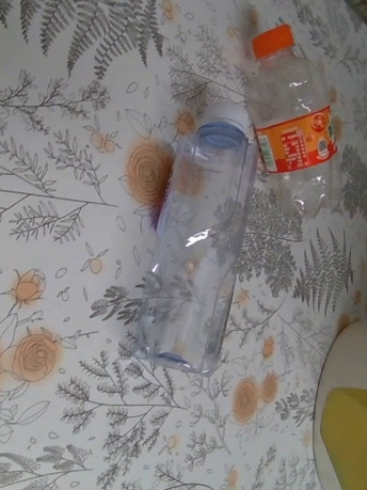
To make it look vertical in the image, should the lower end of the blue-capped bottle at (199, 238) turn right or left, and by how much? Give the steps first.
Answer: Ends: lower (170, 367); upper (228, 103)
Result: Turn it right by 12 deg.
